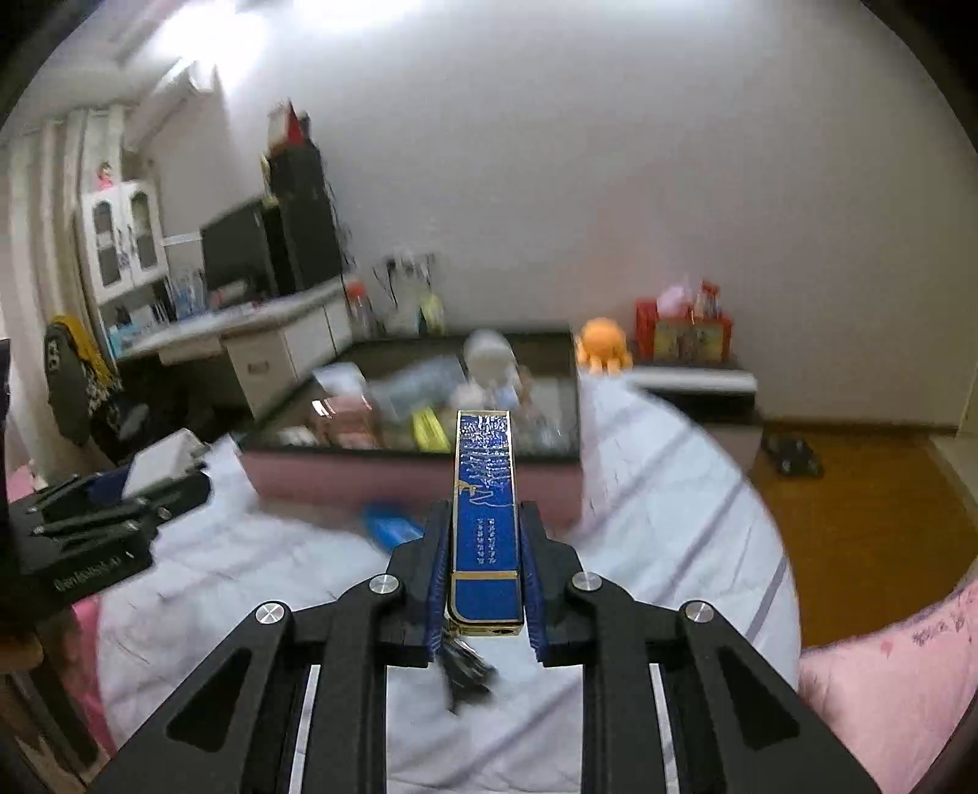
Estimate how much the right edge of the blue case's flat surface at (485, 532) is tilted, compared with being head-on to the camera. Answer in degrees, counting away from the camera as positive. 1
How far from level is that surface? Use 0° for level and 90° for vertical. 12°.
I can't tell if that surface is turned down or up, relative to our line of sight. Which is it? Up.
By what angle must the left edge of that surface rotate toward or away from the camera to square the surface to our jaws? 0°.
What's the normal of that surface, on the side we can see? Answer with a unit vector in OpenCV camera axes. x=0.02, y=-0.79, z=-0.62
